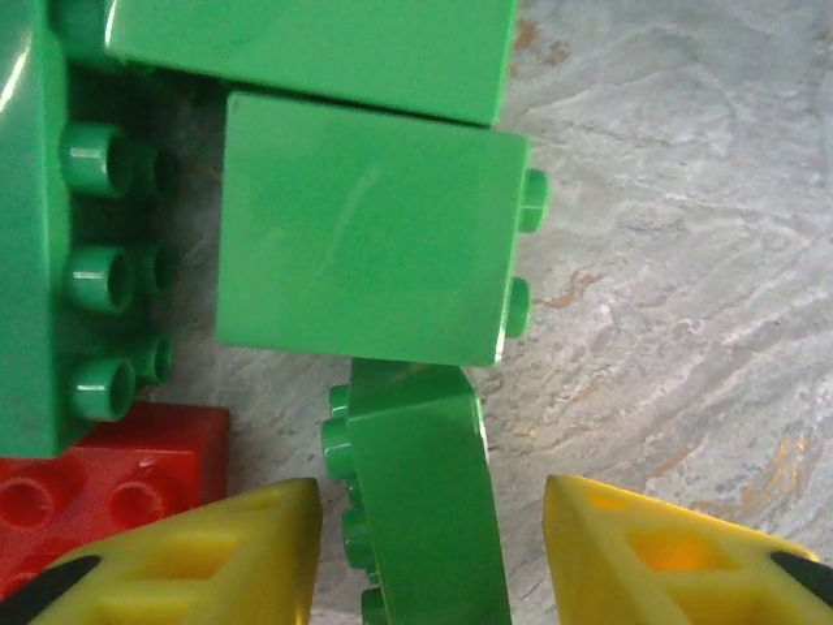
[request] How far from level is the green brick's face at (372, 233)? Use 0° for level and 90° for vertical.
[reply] 0 degrees
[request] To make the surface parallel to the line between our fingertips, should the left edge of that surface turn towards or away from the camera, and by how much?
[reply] Turn it 7 degrees away from the camera
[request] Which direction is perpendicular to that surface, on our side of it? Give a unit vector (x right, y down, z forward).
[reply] [0.10, 0.19, -0.98]
